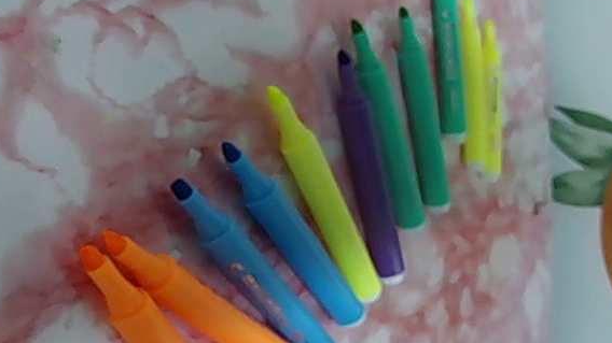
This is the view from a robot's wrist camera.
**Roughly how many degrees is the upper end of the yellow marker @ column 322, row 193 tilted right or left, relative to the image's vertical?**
25 deg left

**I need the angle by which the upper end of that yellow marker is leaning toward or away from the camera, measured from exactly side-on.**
32 deg toward

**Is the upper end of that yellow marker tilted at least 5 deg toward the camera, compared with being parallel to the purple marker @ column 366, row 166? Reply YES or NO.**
YES

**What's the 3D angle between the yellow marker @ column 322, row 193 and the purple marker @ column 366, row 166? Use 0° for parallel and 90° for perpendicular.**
17 deg

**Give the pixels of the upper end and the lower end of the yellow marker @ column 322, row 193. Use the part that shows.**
column 271, row 86 and column 372, row 301

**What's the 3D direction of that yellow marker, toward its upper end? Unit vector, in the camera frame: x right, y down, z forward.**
(-0.38, -0.79, -0.48)

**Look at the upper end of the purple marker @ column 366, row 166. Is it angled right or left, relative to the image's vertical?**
Left

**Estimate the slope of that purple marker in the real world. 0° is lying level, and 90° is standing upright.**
2 deg

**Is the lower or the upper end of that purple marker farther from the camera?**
Lower

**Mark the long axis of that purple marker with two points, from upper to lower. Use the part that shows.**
column 339, row 51 and column 391, row 282

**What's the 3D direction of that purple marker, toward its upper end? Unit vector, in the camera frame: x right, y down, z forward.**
(-0.23, -0.94, -0.26)

